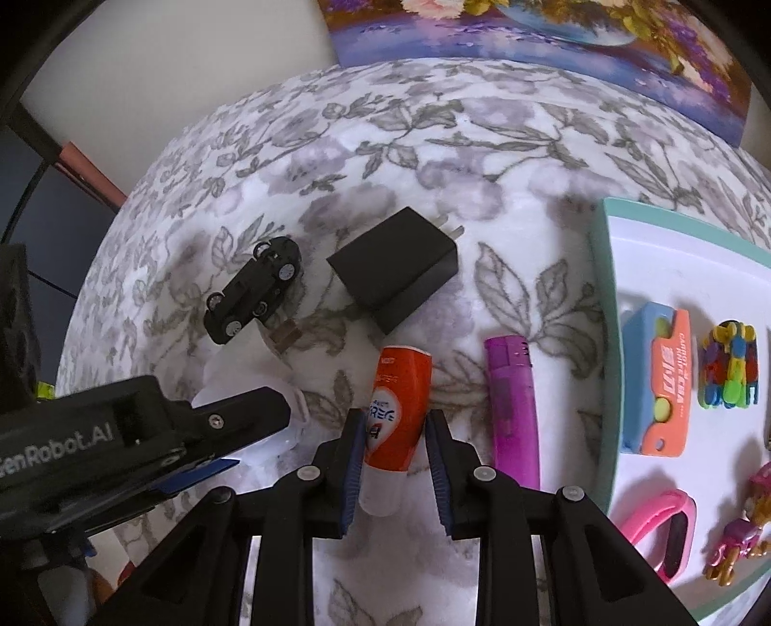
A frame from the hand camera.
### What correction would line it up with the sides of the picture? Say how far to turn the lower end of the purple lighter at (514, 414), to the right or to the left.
Turn it 6° to the left

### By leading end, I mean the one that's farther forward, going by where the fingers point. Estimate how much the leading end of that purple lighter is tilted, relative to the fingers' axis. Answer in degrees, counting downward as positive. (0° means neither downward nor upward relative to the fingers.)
-59

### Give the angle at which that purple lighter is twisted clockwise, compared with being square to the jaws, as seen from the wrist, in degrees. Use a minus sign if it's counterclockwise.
-4

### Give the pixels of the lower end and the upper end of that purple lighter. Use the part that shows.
(518, 492) and (503, 335)

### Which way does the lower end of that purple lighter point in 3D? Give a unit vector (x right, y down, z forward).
(0.06, 0.93, -0.36)

